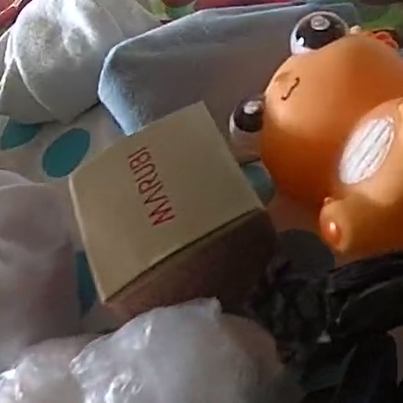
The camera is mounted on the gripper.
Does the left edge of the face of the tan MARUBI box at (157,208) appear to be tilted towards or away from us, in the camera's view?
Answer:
away from us
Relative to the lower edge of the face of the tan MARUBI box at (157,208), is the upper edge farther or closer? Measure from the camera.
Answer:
farther
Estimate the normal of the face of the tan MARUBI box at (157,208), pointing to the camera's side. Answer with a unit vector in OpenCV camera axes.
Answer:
x=-0.34, y=-0.58, z=-0.74
